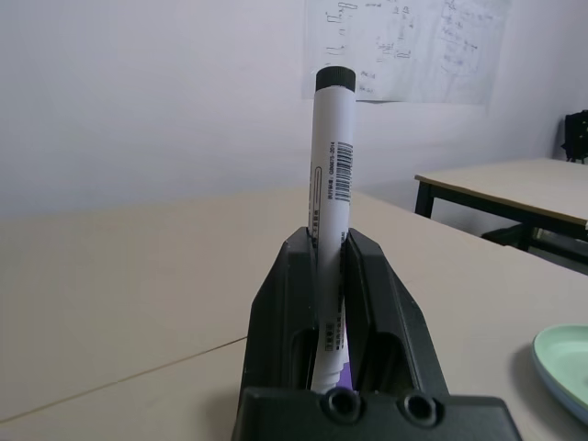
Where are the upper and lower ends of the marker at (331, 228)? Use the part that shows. (333, 66) and (328, 392)
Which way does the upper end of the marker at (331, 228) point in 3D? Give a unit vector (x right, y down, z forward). (0.01, -1.00, 0.00)
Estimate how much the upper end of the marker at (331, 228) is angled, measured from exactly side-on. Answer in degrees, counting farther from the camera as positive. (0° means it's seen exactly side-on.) -1
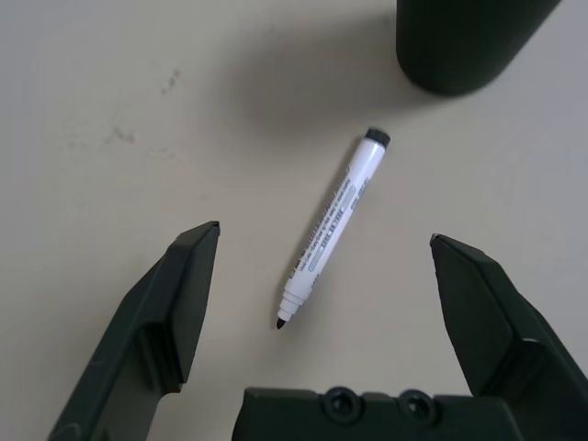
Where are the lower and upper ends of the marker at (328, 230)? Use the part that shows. (277, 328) and (380, 130)
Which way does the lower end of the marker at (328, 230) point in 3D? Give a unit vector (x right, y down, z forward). (-0.46, 0.89, 0.01)
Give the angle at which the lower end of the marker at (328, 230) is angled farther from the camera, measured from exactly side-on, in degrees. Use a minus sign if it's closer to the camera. -1
